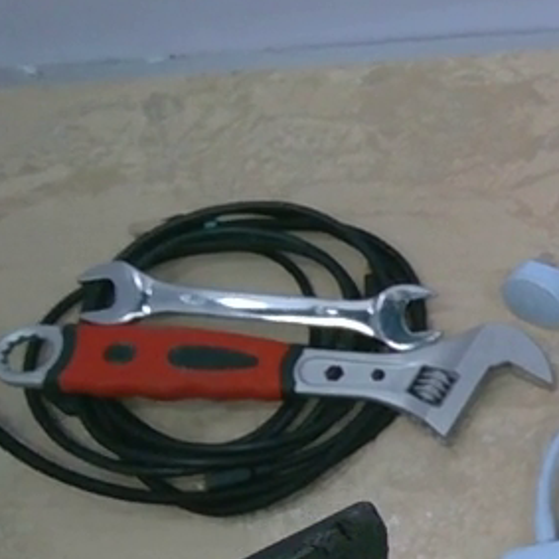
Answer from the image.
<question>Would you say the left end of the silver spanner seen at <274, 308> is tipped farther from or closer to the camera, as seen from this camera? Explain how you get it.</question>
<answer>Ends: left <78, 290>; right <440, 323>
Axis, right to left (right, down, forward): (-0.95, -0.08, 0.31)
Result: Farther from the camera.</answer>
